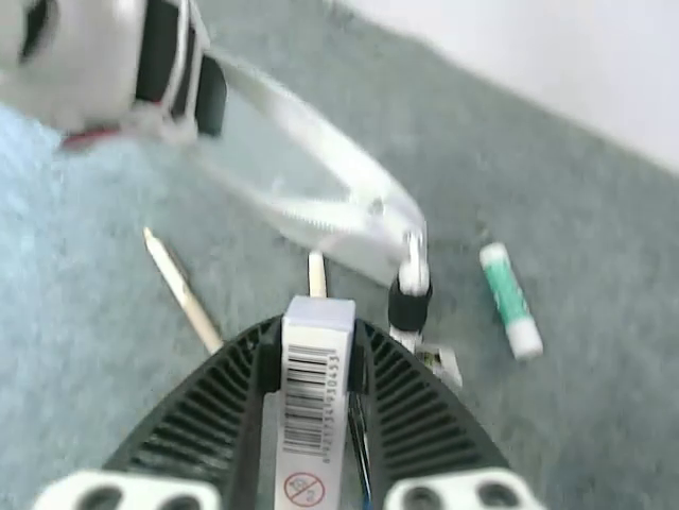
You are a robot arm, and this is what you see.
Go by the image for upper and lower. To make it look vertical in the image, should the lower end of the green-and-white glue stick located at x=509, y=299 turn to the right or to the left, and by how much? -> Turn it left by 22 degrees
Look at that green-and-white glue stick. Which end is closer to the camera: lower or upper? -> Lower
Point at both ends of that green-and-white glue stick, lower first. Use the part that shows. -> x=533, y=357 and x=487, y=245
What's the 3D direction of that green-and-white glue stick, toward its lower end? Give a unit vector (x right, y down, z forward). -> x=0.18, y=0.84, z=-0.51
